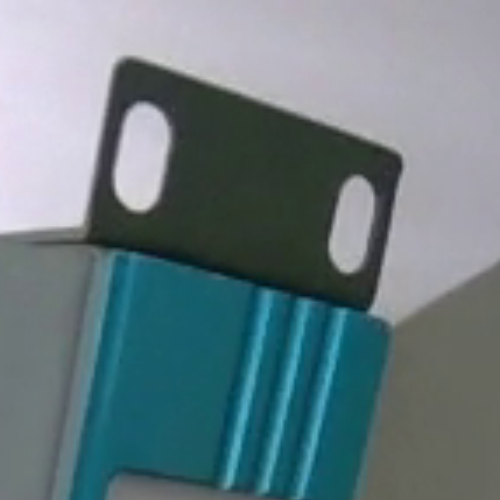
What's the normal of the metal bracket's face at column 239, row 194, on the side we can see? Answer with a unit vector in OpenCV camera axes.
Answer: (0.54, -0.07, -0.84)
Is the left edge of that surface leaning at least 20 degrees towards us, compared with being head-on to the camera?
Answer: Yes
